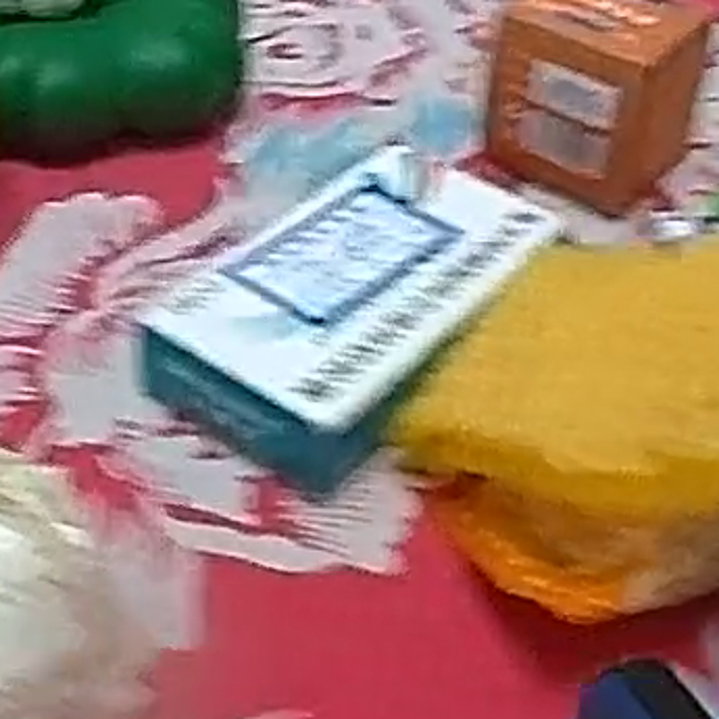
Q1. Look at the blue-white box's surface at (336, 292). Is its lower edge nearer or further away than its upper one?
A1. Nearer

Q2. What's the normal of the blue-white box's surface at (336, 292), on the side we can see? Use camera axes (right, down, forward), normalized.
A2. [0.08, -0.75, -0.66]

